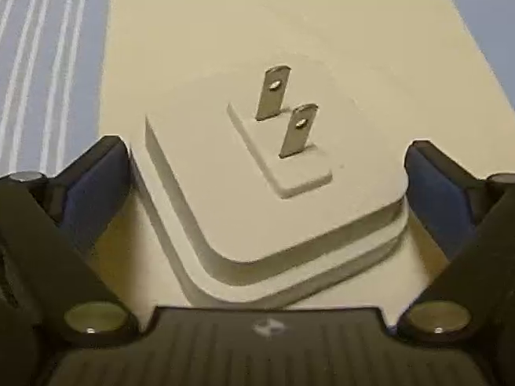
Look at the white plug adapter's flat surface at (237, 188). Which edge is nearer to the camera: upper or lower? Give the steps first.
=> Normal (right, down, forward): x=0.10, y=-0.44, z=-0.90
Result: Lower.
